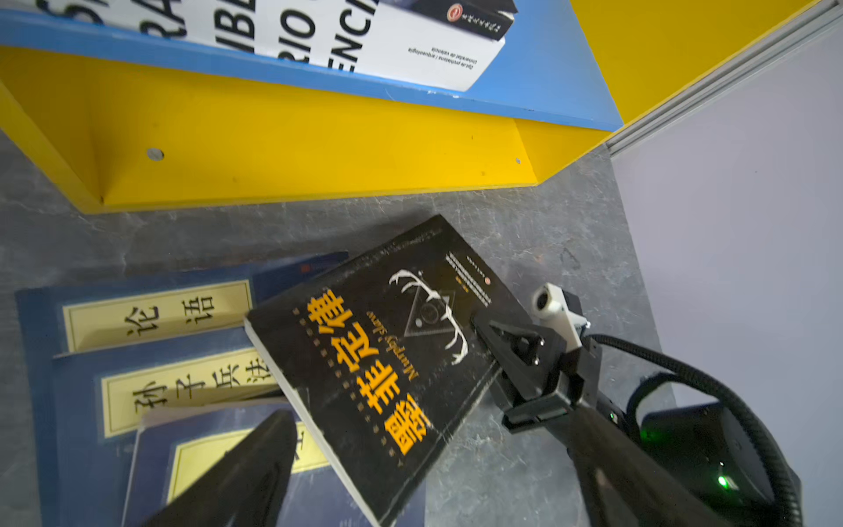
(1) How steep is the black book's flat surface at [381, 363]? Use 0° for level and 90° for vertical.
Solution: 14°
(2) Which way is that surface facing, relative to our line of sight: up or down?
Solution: Up
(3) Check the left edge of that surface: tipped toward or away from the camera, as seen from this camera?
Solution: Toward
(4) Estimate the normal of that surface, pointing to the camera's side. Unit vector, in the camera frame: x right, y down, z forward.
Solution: x=0.45, y=-0.51, z=-0.74
